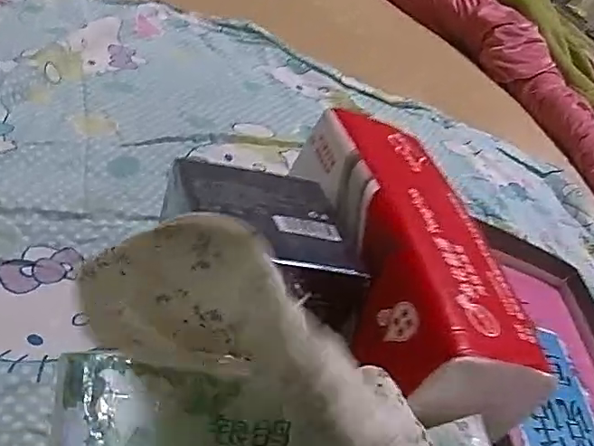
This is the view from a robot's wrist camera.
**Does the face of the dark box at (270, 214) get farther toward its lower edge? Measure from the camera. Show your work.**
Normal (right, down, forward): (0.38, -0.78, -0.51)
Result: no

